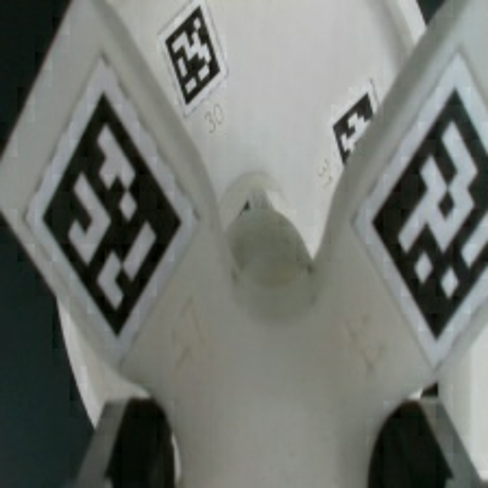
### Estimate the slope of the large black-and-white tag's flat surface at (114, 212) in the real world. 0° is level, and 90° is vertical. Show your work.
Normal (right, down, forward): x=0.01, y=0.33, z=-0.94
Up: x=0.01, y=0.25, z=-0.97
Result: 5 deg

